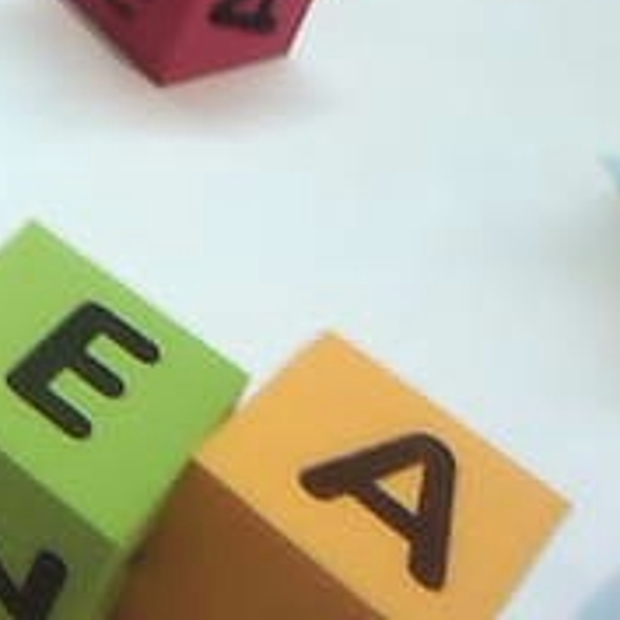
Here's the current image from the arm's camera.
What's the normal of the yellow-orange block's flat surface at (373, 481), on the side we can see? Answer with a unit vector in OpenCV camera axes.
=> (0.38, -0.67, -0.64)
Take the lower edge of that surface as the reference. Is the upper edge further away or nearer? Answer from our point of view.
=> further away
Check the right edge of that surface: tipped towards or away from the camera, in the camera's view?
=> away from the camera
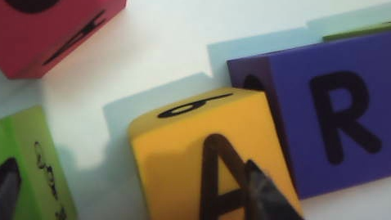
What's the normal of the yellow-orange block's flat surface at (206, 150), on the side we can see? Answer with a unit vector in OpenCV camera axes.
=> (0.21, 0.12, -0.97)
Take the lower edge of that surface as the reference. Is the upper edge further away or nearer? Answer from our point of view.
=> nearer
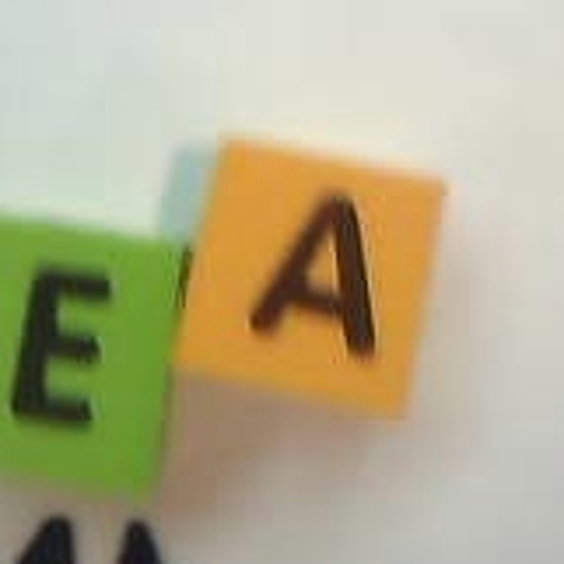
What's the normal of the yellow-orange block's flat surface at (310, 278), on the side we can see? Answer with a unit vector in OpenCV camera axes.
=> (0.03, 0.04, -1.00)
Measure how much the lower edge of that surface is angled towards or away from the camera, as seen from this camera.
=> away from the camera by 2°
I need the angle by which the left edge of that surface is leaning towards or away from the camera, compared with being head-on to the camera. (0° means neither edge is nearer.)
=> towards the camera by 3°
